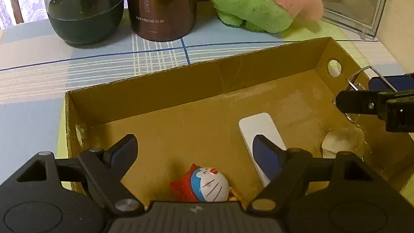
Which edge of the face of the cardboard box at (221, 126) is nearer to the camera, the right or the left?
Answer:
Left
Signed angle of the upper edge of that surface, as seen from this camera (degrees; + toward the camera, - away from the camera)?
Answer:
-30
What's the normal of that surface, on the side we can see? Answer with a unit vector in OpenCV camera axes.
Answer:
x=0.12, y=-0.53, z=-0.84
